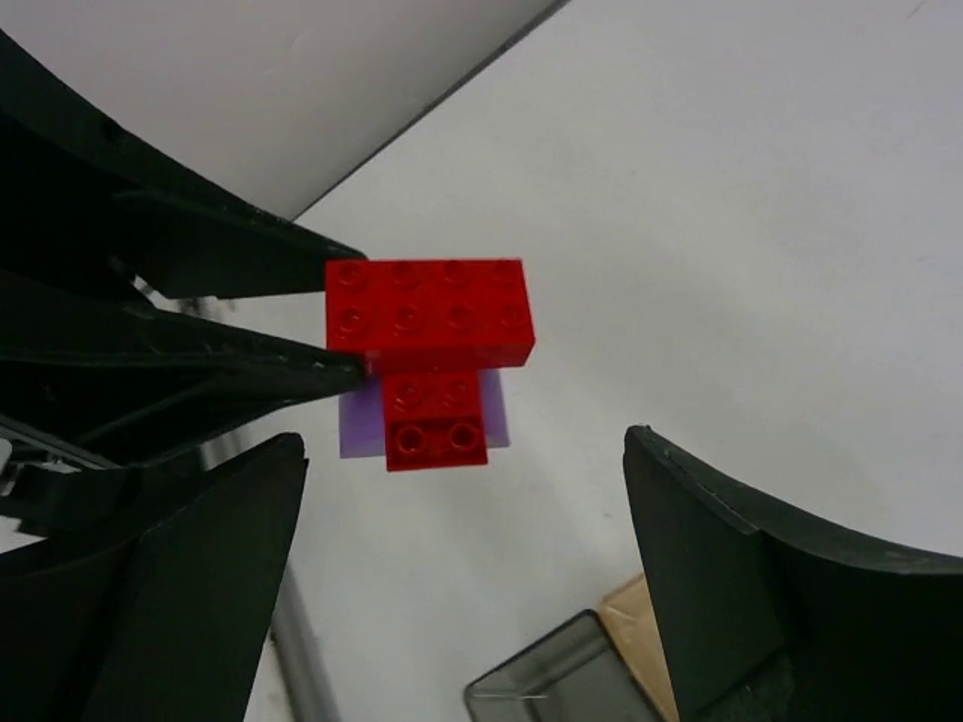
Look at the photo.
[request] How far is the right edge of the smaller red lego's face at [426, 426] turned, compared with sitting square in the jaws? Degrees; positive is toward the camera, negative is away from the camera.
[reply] -11
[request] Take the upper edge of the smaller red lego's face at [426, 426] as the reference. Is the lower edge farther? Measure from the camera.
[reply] nope
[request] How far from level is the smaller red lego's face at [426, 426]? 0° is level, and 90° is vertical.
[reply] 36 degrees
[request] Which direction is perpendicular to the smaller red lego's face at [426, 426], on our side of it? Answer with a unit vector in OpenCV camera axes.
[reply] x=0.17, y=-0.30, z=-0.94
